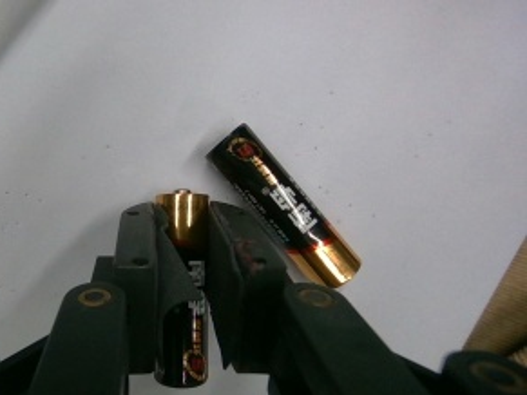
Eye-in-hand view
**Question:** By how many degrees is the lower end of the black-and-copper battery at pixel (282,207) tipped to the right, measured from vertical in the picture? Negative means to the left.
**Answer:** 39

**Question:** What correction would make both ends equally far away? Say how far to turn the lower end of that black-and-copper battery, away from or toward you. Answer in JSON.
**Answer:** {"turn": "toward", "degrees": 12}

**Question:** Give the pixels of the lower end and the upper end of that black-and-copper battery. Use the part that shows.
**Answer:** (344,283) and (225,138)

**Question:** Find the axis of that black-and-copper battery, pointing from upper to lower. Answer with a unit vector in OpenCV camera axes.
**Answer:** [0.61, 0.78, 0.15]

